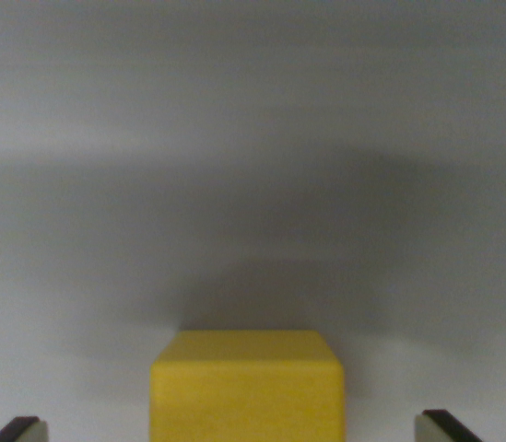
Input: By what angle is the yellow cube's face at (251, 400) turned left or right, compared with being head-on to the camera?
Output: 0°.
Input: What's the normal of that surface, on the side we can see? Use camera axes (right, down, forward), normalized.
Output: [0.01, -0.06, -1.00]
